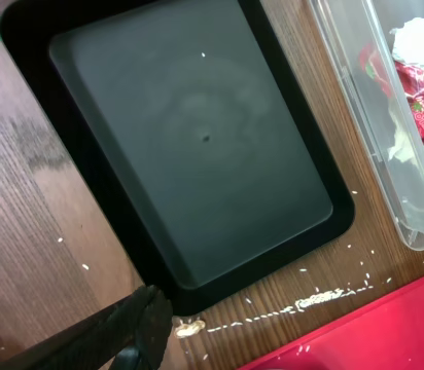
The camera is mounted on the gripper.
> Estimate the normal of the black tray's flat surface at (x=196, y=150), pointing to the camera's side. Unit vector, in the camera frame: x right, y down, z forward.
(-0.07, 0.04, -1.00)
